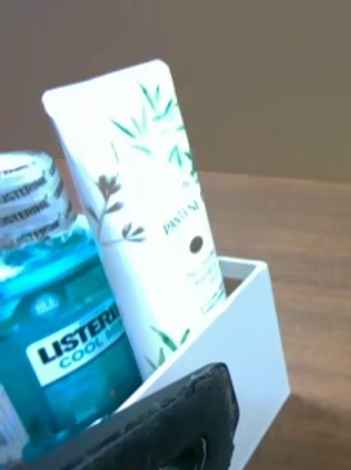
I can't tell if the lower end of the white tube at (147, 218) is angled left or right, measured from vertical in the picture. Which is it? Right
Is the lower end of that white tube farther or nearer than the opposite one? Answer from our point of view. Farther
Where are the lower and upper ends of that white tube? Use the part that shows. (188, 363) and (103, 63)
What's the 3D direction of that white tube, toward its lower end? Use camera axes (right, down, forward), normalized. x=0.22, y=0.92, z=0.32
